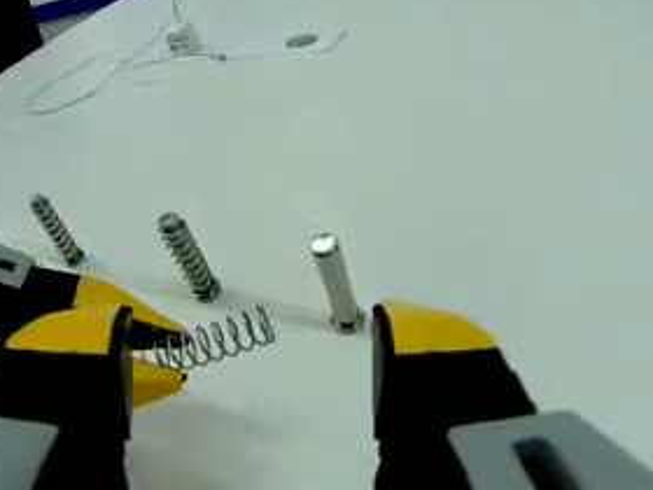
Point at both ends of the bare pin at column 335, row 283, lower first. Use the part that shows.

column 350, row 333 and column 321, row 232

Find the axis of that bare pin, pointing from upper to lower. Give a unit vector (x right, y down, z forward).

[0.20, 0.70, 0.69]

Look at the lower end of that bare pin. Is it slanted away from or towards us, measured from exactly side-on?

away

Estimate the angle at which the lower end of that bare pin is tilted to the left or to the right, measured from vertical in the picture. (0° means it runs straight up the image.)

right by 16 degrees

